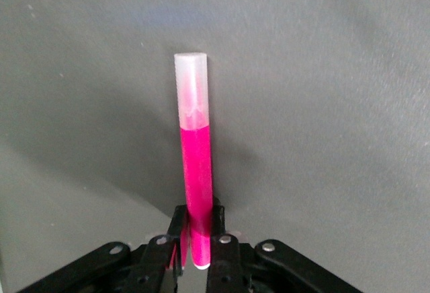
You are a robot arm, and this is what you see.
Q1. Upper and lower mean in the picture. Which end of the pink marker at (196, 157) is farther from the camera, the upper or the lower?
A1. lower

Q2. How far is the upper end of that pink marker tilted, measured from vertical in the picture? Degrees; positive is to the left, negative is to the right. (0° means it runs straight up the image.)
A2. 2

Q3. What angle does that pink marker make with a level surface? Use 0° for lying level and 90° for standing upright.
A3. 3°

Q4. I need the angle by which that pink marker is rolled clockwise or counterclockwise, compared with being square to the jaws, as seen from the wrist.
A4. 0°

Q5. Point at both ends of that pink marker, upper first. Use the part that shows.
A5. (192, 53) and (201, 268)

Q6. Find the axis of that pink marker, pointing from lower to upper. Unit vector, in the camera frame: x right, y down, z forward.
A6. (-0.01, -0.93, -0.38)

